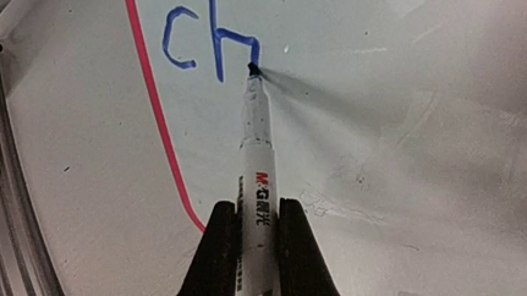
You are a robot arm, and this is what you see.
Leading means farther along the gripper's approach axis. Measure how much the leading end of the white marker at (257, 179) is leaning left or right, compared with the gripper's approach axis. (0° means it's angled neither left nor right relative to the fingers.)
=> 1° left.
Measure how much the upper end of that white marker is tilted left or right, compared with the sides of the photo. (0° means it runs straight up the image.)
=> 1° left.
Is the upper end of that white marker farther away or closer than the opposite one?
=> Farther away.
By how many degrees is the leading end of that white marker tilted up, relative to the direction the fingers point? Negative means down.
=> 1
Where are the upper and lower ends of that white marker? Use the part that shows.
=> (256, 64) and (259, 295)
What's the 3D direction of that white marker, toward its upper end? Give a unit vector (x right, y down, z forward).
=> (-0.02, -0.73, 0.68)
